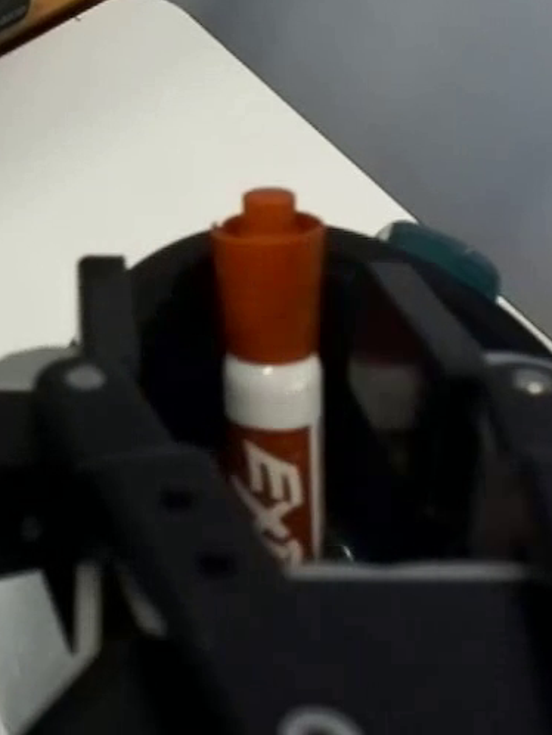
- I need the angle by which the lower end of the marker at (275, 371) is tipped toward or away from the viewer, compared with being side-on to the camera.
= 9° away from the viewer
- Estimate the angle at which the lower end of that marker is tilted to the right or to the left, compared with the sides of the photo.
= 2° to the right
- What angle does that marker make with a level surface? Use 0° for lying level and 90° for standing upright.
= 33°
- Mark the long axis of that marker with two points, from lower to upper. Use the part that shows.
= (282, 564) and (269, 188)
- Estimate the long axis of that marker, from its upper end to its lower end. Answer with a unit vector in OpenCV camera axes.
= x=0.02, y=0.99, z=0.15
